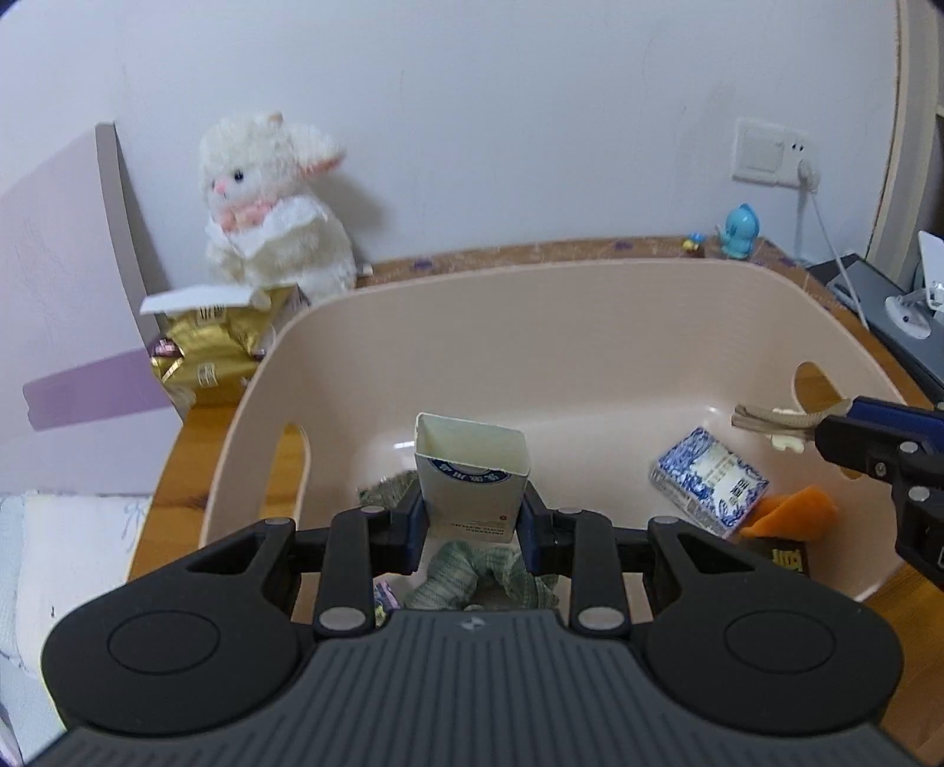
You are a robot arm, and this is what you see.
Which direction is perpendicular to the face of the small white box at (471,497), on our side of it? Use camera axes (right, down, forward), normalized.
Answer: [-0.15, 0.60, -0.79]
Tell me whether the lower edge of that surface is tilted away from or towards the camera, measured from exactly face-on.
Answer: Away.
